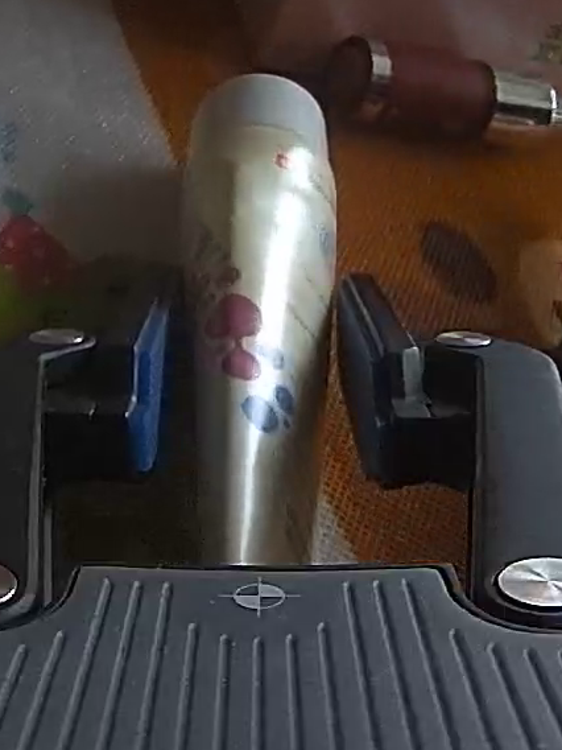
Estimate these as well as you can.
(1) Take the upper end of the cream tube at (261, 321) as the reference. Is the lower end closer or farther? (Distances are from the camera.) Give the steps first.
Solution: Ends: lower (255, 566); upper (266, 73)
Axis, upper to lower (right, down, forward): (0.00, 0.83, -0.55)
Result: Closer.
